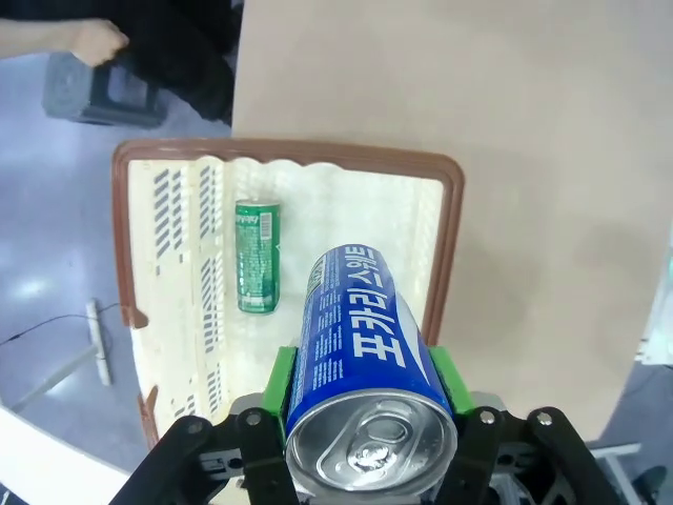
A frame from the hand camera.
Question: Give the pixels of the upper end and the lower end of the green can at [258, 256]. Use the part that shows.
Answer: [258, 200] and [259, 312]

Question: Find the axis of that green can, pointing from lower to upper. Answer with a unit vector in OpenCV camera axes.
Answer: (0.05, -0.97, -0.24)

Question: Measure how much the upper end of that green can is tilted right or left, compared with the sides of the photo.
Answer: 0°

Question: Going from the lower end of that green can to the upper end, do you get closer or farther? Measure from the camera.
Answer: Closer

